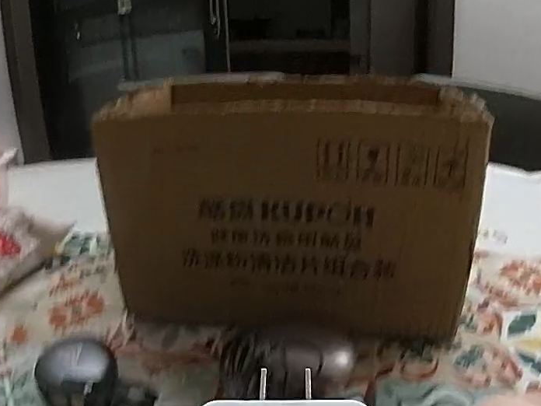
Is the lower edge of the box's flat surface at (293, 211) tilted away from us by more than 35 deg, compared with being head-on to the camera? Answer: no
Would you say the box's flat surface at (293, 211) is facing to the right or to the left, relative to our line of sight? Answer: left
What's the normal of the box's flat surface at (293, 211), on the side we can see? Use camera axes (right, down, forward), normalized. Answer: [-0.18, 0.39, -0.90]
